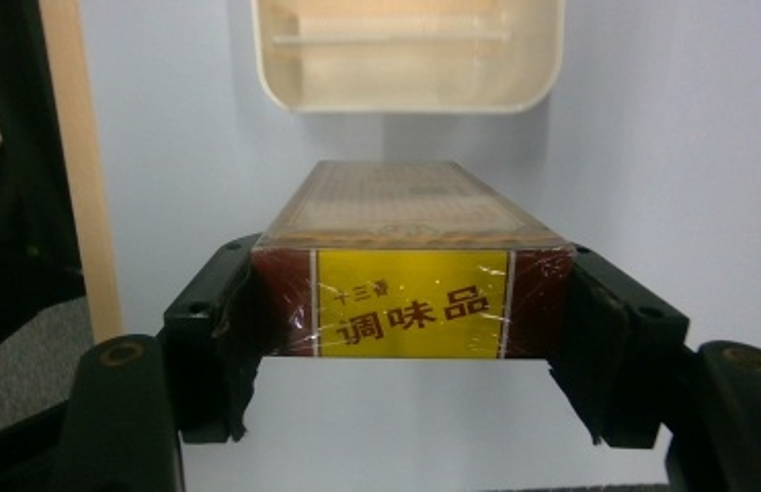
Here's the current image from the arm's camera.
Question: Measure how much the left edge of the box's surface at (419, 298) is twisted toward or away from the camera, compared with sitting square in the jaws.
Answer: 0°.

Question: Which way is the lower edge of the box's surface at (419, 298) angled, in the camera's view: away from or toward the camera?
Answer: Away.

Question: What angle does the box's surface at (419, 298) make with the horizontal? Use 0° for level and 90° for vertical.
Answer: 4°.

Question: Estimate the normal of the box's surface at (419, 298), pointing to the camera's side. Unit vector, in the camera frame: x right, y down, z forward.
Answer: x=0.05, y=0.30, z=-0.95

